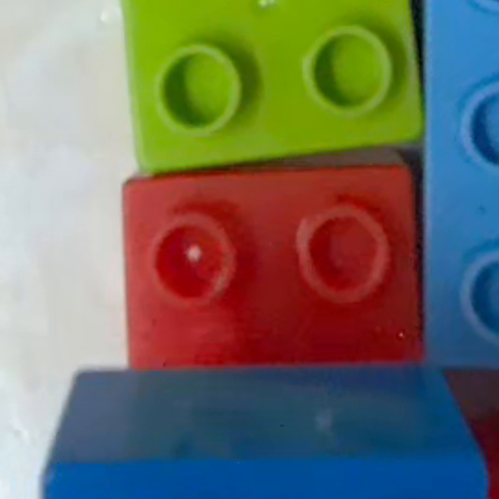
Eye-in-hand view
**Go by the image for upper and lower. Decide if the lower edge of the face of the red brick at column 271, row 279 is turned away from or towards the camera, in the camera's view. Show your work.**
Normal (right, down, forward): x=-0.04, y=0.15, z=-0.99
Result: away

